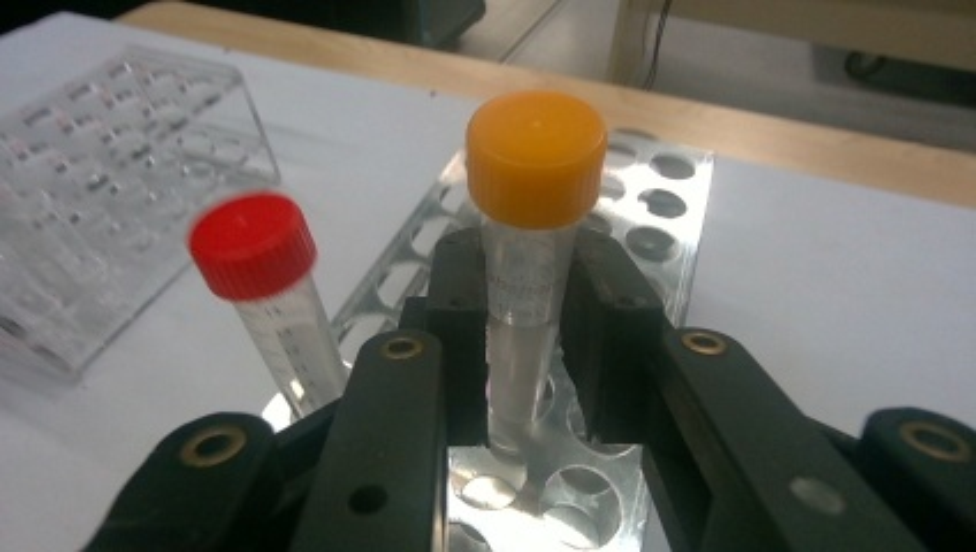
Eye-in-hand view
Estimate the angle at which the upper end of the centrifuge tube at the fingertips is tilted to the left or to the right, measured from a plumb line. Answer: left by 1 degree
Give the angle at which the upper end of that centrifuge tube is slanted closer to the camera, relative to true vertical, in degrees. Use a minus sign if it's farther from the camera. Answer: 4
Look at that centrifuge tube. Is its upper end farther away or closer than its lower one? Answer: closer
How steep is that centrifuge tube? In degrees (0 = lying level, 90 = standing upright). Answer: 86 degrees
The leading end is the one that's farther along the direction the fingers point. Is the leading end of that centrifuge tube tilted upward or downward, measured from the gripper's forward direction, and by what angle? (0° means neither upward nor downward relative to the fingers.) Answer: down by 55 degrees
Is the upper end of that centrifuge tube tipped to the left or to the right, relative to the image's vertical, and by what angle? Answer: right by 4 degrees
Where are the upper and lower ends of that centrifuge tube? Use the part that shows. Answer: 538,91 and 514,422
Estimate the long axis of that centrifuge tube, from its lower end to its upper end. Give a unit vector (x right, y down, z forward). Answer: [-0.02, -0.60, -0.80]
